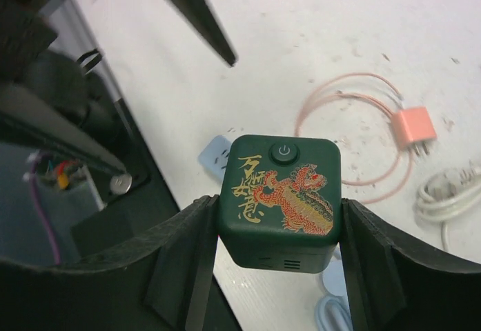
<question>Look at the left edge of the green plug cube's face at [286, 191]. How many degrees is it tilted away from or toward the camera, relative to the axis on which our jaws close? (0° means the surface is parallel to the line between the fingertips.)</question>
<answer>1 degree away.</answer>
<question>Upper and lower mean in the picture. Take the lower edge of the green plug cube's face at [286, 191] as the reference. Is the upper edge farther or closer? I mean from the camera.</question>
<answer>Farther.</answer>
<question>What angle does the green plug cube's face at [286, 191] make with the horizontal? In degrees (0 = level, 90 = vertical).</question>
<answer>19 degrees.</answer>
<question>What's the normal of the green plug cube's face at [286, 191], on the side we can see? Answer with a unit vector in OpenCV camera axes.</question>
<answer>(-0.13, -0.56, -0.82)</answer>
